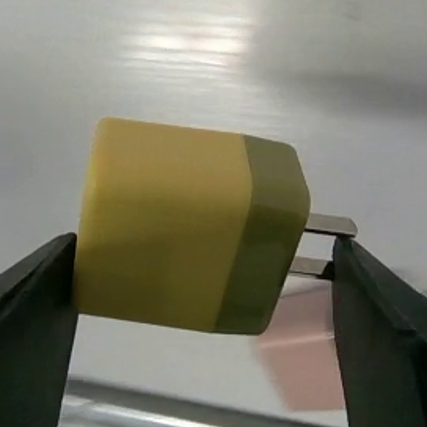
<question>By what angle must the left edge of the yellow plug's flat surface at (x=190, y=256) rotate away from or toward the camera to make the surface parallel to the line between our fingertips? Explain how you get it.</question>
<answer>Normal (right, down, forward): (0.00, 0.53, -0.85)
Line between the fingertips: (1.00, 0.00, -0.03)
Result: Turn it 2 deg away from the camera</answer>
